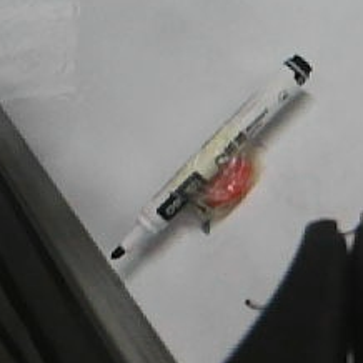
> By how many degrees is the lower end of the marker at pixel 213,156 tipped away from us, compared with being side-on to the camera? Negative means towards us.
1
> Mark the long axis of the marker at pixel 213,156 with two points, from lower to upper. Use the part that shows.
112,258 and 307,62
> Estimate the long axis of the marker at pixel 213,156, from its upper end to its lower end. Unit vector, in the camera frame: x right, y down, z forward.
(-0.70, 0.71, 0.06)
